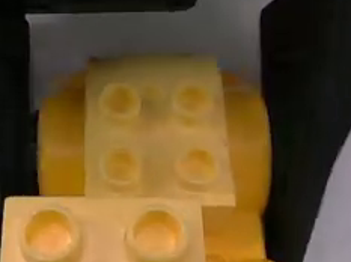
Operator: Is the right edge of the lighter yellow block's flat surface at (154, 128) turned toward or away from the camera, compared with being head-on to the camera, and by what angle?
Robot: 5 deg away
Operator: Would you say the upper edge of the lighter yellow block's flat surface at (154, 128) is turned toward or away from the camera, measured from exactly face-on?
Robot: away
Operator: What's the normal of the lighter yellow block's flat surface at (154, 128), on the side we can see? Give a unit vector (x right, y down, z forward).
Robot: [0.12, -0.37, -0.92]
